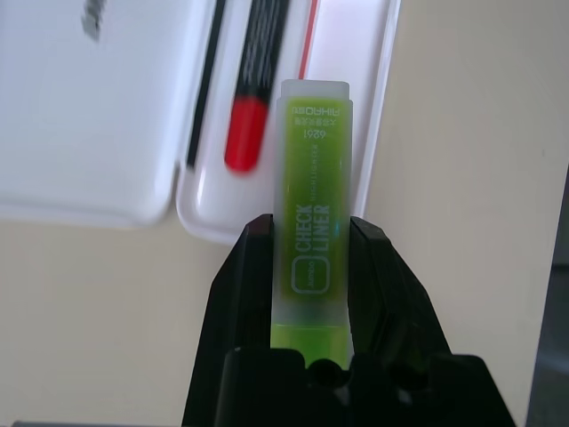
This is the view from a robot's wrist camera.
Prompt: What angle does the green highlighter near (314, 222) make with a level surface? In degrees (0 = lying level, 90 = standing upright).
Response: 2°

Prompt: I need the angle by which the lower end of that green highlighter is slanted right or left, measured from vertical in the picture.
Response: 2° left

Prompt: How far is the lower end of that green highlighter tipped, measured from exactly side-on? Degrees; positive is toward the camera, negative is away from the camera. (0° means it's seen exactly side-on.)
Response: 1

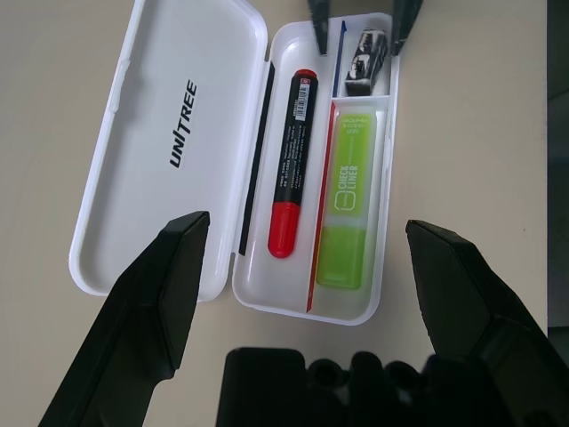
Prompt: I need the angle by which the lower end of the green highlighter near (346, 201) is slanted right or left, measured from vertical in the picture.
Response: 6° left

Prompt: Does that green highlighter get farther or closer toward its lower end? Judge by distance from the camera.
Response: closer

